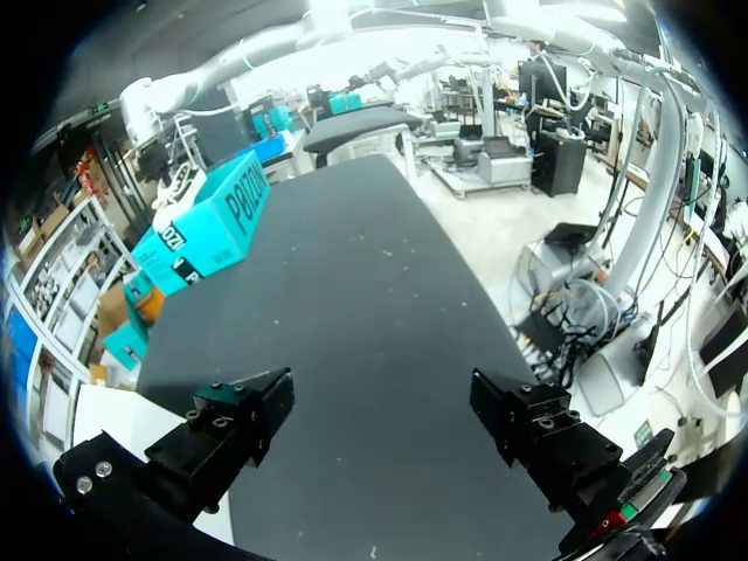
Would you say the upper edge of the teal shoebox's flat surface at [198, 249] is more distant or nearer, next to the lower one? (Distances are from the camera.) Nearer
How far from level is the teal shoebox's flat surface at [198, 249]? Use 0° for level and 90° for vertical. 90°
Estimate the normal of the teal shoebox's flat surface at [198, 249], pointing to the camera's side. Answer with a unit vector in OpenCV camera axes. (0.23, 0.67, -0.70)
